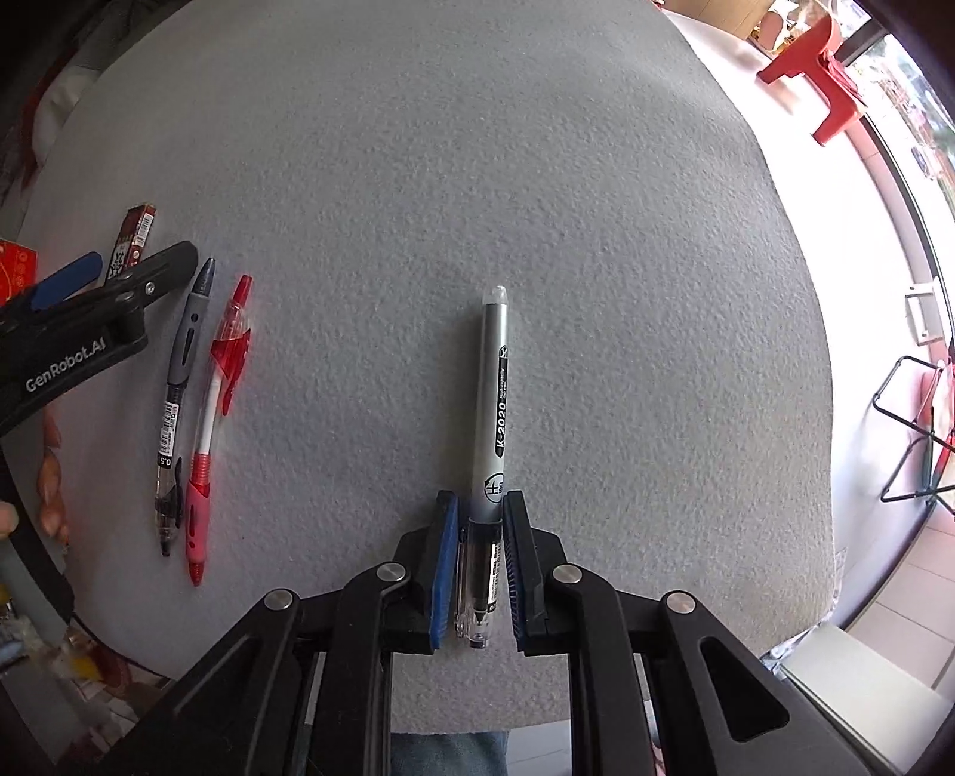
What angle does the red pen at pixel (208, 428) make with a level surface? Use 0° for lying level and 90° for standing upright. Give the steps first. Ends: upper (254, 277); lower (194, 585)
Axis, lower to upper (right, down, forward): [0.30, -0.95, 0.08]
Up: [0.01, -0.04, -1.00]
Result: 2 degrees
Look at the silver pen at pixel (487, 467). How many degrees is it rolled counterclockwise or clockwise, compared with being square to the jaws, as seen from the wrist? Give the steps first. Ends: upper (499, 285); lower (473, 647)
Axis, lower to upper (right, down, forward): [0.07, -1.00, 0.06]
Fingers: [0.01, -0.20, 0.98]
Result: 4 degrees CW
